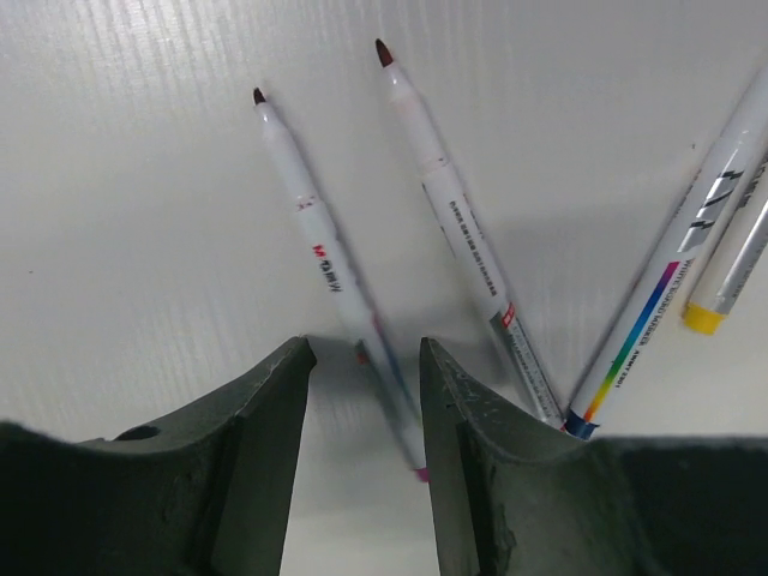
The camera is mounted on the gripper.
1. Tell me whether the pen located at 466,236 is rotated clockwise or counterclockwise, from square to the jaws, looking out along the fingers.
counterclockwise
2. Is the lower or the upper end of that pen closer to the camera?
upper
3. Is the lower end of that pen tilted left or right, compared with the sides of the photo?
right
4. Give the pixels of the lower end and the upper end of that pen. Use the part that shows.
552,429 and 376,40
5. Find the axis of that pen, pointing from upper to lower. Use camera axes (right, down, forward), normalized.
[0.44, 0.86, 0.23]
